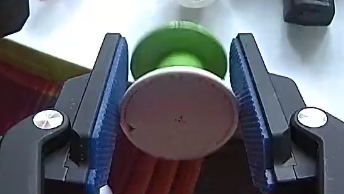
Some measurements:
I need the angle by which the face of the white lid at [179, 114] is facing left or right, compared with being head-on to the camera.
1 deg right
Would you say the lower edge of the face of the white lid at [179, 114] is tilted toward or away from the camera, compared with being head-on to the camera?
Away
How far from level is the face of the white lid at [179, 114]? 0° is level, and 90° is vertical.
62 deg
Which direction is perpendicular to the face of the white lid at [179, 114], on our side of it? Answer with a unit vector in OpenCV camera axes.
[0.00, 0.60, -0.80]
